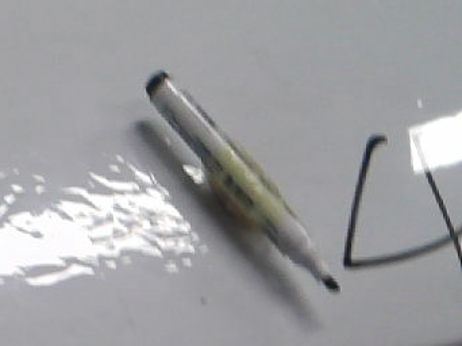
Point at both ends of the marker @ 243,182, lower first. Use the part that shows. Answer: 337,291 and 152,76
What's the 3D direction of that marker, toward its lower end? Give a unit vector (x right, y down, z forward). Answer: (0.63, 0.75, -0.18)
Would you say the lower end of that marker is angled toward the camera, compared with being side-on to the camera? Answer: yes
